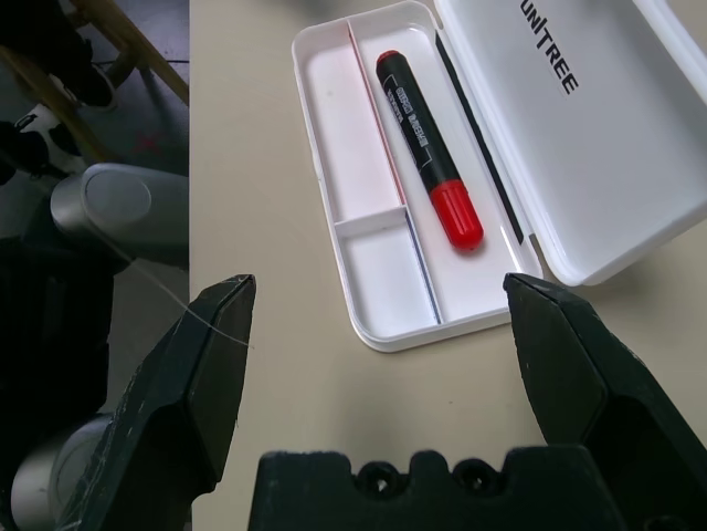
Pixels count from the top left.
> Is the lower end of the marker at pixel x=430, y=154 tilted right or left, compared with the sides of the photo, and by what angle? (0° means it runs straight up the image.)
right by 23°
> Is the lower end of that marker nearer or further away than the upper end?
nearer
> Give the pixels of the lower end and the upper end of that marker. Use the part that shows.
x=471, y=250 and x=386, y=52
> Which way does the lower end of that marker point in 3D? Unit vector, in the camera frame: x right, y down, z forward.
x=0.27, y=0.89, z=-0.38
